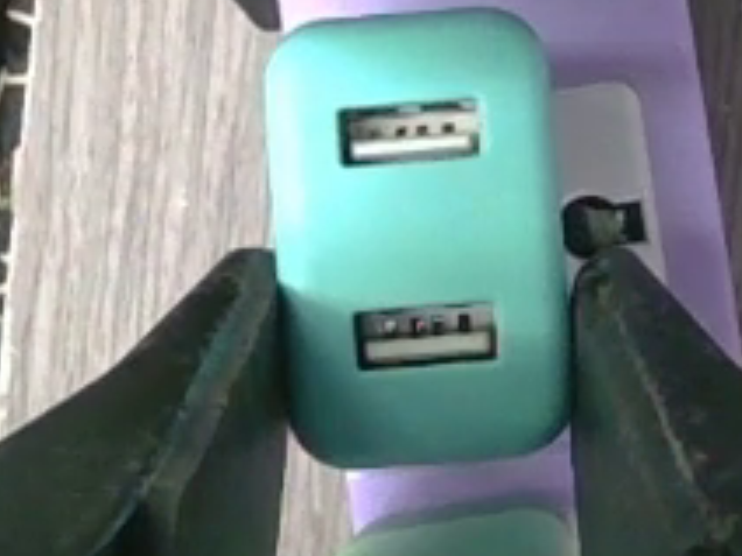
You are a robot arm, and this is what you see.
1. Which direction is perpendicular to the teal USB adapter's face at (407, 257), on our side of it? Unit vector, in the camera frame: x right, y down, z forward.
x=-0.08, y=0.00, z=-1.00
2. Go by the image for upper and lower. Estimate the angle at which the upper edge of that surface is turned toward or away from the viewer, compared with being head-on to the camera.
Away from the viewer by 1°.
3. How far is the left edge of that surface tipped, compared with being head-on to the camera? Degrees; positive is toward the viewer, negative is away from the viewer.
-3
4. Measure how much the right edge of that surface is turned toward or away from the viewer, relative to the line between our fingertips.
Toward the viewer by 1°.
